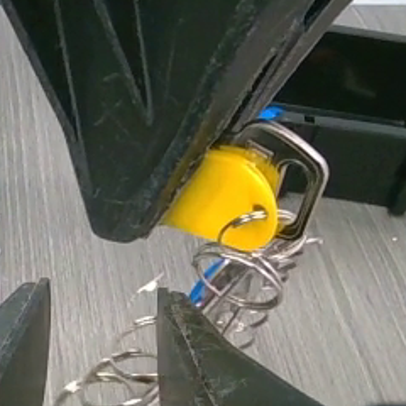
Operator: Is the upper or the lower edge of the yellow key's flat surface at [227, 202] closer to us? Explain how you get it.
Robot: Normal (right, down, forward): x=-0.52, y=0.41, z=-0.75
Result: Upper
